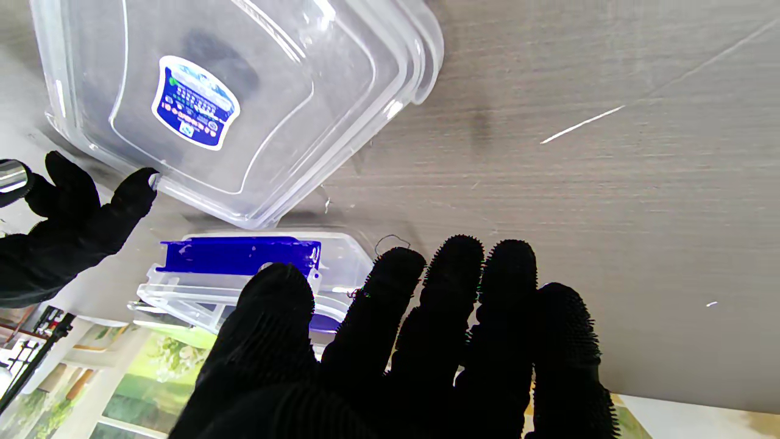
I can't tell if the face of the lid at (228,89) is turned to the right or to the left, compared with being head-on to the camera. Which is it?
to the left
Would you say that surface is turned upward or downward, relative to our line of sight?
downward
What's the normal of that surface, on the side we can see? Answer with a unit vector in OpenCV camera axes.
x=-0.17, y=0.82, z=-0.55
